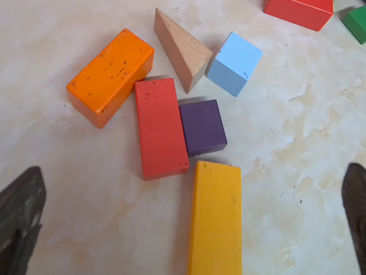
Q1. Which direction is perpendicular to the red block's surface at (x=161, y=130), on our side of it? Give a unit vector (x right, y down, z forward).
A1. (0.14, -0.28, -0.95)

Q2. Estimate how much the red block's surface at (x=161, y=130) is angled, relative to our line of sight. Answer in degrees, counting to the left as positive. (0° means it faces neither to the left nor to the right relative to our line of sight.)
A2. -5

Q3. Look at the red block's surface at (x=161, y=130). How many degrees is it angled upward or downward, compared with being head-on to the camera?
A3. up by 17 degrees

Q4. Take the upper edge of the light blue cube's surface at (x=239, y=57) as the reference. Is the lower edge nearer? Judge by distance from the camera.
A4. yes

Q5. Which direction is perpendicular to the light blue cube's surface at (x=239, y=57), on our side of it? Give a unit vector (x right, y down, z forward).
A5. (0.13, -0.28, -0.95)

